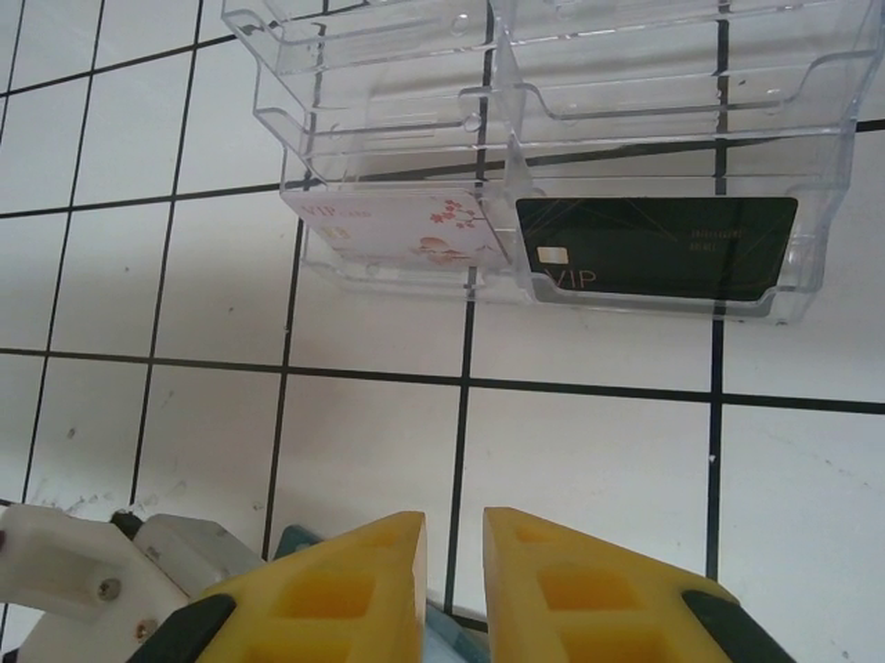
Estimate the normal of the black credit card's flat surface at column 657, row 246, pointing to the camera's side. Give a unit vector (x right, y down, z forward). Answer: (-0.31, 0.81, -0.49)
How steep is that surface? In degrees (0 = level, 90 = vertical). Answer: 63 degrees
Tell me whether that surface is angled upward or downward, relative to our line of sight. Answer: down
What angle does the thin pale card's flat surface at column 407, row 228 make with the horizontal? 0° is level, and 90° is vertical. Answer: 76 degrees
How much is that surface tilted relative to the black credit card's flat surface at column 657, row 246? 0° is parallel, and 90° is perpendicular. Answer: 14 degrees
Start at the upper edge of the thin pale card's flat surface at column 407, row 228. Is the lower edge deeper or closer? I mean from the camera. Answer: deeper
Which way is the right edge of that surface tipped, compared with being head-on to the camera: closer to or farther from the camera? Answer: closer
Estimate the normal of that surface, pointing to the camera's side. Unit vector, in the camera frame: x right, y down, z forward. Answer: (-0.23, 0.93, -0.30)
